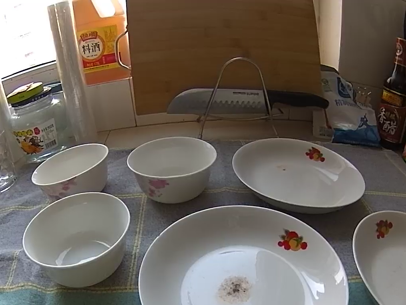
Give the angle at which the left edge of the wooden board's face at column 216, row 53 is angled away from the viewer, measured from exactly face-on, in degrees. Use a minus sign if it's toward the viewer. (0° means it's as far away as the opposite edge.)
-10
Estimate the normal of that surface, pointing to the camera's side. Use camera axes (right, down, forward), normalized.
[0.13, 0.12, -0.98]
